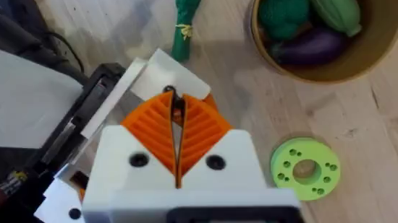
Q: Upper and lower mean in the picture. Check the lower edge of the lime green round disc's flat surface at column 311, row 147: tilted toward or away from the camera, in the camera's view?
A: Away from the camera
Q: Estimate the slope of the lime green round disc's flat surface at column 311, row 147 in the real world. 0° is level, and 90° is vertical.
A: 2 degrees
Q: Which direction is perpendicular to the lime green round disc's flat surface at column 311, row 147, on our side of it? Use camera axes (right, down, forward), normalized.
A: (-0.02, 0.24, -0.97)
